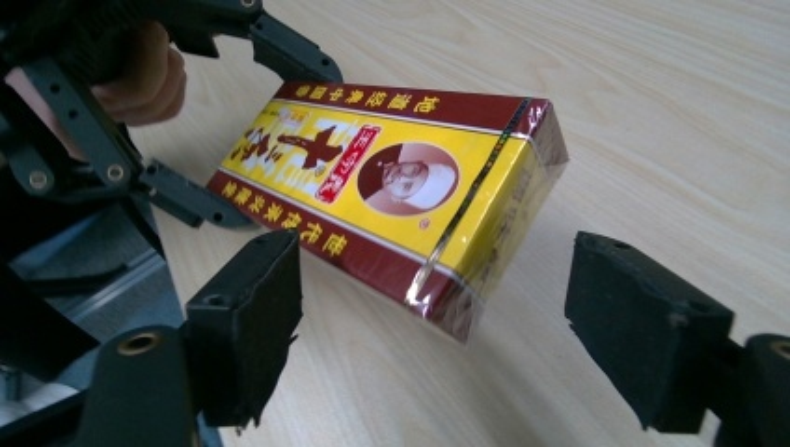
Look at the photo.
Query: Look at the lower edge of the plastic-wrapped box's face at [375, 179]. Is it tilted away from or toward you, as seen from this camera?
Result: Toward.
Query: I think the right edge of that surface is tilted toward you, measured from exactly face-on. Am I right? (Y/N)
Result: Y
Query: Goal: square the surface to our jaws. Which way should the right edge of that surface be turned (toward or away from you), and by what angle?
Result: Turn it 31 deg away from me.
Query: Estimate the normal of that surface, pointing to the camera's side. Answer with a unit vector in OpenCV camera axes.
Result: x=-0.50, y=-0.46, z=-0.73
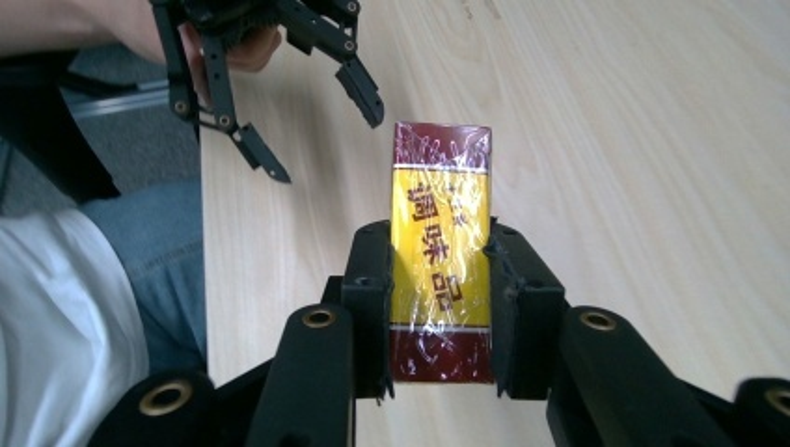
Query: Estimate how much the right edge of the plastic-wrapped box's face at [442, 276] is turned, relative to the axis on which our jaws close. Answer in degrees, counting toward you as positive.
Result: 0
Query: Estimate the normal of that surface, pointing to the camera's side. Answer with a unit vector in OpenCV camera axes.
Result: x=0.02, y=-0.23, z=-0.97
